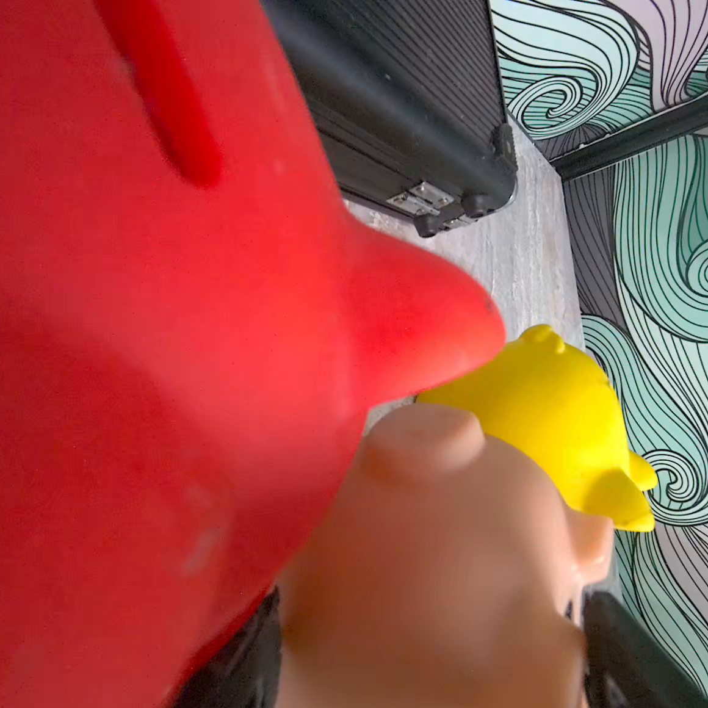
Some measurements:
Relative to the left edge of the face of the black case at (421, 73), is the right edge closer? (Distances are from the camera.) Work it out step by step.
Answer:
Normal (right, down, forward): [0.72, -0.14, -0.68]
Result: No
